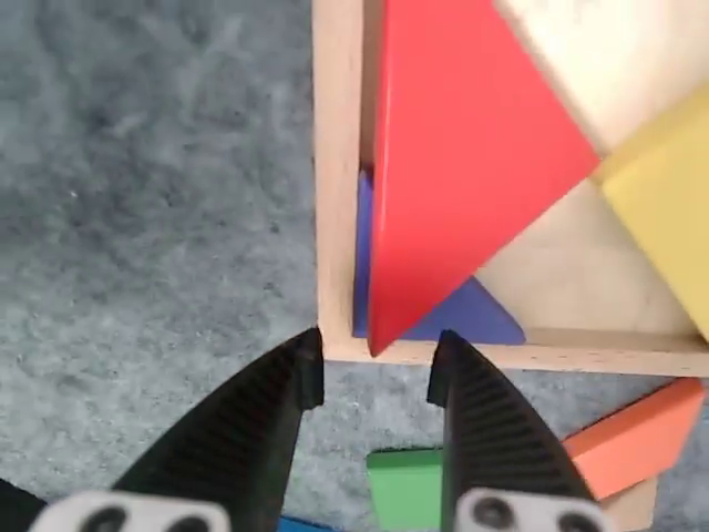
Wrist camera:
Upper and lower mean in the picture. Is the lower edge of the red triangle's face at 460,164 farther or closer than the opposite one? farther
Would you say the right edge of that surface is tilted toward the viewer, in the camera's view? no
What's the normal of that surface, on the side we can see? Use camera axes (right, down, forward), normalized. [0.22, 0.43, -0.87]
